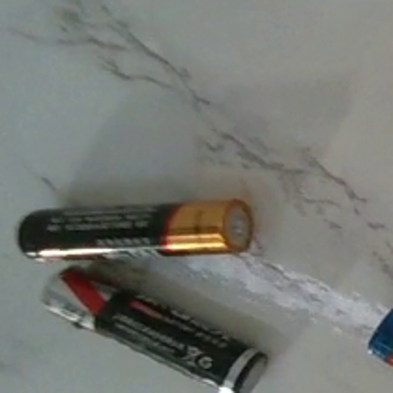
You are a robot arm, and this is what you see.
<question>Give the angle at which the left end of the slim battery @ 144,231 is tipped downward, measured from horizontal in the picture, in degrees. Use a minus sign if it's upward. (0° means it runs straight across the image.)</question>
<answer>3</answer>
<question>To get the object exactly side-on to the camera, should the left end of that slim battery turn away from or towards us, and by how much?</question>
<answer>turn it 40° towards us</answer>
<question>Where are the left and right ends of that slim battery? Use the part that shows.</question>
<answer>17,237 and 253,226</answer>
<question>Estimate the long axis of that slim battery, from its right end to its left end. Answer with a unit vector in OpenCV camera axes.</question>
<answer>[-0.81, 0.05, 0.59]</answer>
